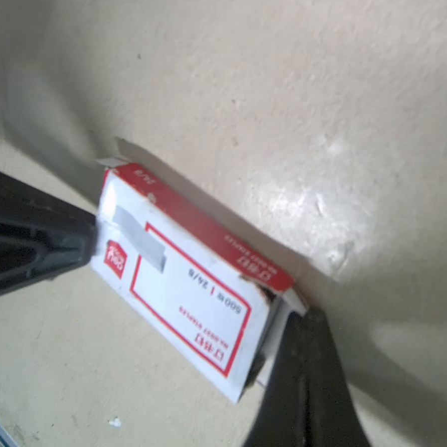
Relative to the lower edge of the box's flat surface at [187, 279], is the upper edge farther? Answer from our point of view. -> no
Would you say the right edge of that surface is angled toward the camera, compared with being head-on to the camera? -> yes
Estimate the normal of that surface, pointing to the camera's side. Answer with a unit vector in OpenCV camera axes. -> (-0.61, 0.29, -0.73)
